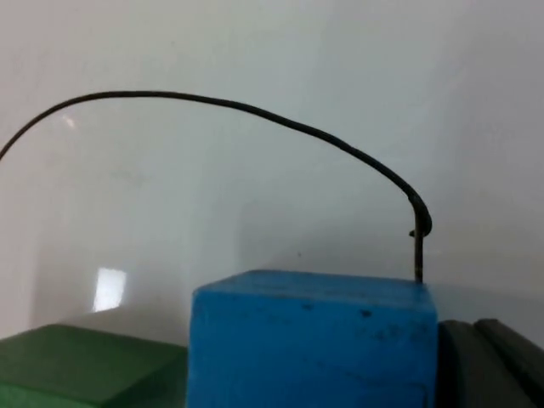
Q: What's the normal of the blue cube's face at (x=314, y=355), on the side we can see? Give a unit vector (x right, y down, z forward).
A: (-0.21, -0.03, -0.98)
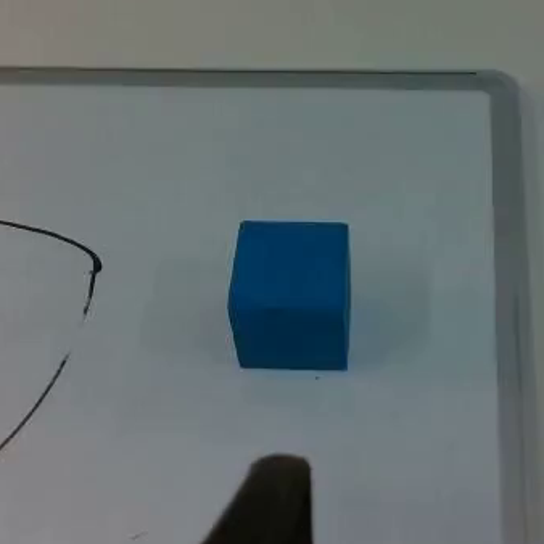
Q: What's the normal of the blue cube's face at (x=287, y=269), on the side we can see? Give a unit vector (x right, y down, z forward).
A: (-0.08, -0.63, -0.77)
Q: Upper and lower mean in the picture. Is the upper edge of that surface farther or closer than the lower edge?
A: Farther
